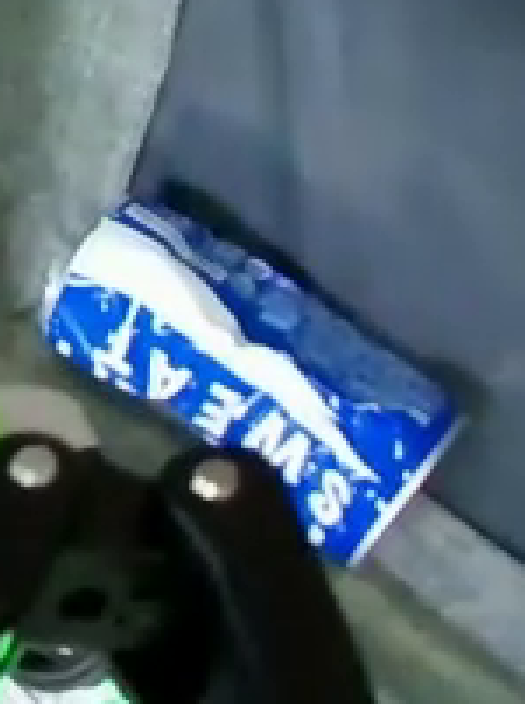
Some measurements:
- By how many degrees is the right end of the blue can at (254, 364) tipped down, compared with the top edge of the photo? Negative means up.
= 35
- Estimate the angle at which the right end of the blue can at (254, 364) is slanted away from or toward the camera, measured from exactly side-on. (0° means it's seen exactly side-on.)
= Toward by 7 degrees.
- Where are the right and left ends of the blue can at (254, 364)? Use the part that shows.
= (423, 483) and (81, 245)
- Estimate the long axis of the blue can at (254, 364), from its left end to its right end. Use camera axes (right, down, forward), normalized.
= x=0.82, y=0.56, z=-0.12
